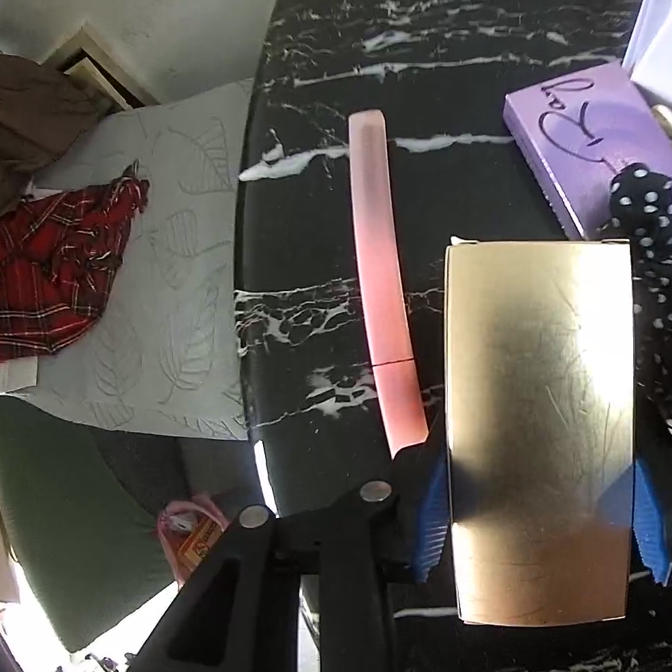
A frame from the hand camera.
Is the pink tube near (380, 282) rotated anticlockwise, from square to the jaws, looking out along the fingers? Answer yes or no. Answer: yes
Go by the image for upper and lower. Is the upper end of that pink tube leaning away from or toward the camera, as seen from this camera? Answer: away
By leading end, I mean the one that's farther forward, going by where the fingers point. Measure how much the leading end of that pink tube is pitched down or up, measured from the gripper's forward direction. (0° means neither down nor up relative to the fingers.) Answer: up by 69 degrees
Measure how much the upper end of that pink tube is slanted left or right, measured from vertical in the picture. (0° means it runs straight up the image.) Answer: left by 7 degrees
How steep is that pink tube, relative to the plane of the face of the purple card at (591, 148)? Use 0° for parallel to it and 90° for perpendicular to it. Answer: 2 degrees
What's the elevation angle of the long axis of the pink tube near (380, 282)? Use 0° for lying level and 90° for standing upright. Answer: 0 degrees
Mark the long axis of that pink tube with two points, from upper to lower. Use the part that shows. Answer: (366, 110) and (411, 452)
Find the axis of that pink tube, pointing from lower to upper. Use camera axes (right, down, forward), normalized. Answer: (-0.15, -0.99, 0.09)
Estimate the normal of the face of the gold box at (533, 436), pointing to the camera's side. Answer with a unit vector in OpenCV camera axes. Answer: (-0.40, -0.04, -0.92)
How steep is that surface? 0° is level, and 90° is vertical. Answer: 4 degrees
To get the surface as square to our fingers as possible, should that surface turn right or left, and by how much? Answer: turn it left by 3 degrees
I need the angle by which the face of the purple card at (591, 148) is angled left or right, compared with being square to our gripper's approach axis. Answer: right by 7 degrees
